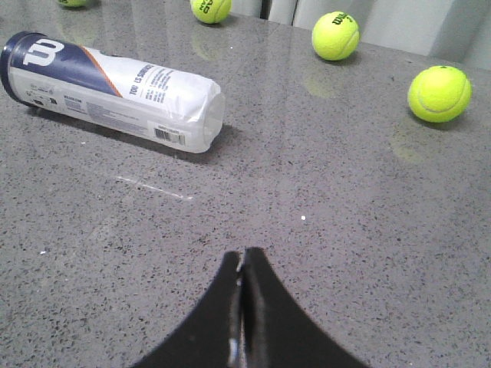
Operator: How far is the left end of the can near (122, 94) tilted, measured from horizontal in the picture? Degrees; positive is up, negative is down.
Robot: 18
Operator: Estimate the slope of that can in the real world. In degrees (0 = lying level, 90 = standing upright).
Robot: 3°
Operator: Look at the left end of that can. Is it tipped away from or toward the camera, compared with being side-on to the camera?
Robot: Away
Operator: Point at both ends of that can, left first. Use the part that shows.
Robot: (0, 55) and (221, 126)
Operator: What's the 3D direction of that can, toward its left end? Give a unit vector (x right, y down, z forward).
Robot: x=-0.94, y=-0.32, z=0.15
